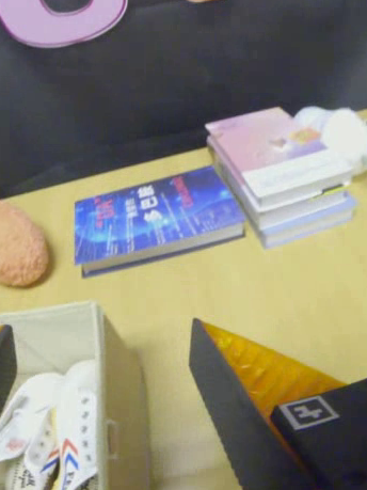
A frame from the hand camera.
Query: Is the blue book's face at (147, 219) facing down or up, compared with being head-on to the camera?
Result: Up
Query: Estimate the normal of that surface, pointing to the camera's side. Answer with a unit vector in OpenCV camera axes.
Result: [-0.13, -0.67, -0.73]
